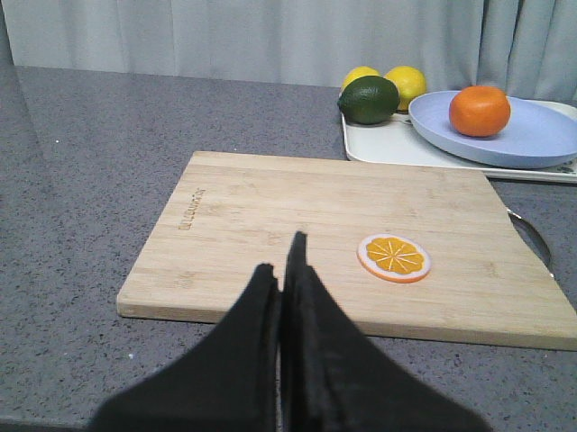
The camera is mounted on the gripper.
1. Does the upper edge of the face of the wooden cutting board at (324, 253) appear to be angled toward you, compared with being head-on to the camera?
No.
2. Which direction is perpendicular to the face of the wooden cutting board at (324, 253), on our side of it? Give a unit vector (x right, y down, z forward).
[0.05, -0.82, -0.57]
